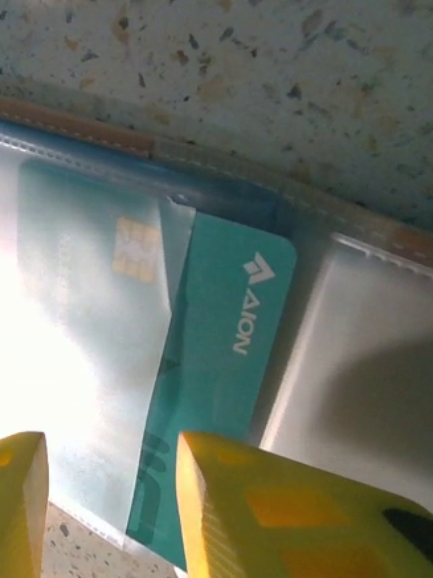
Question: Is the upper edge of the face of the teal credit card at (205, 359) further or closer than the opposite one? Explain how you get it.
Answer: Normal (right, down, forward): x=-0.32, y=0.42, z=-0.85
Result: Closer

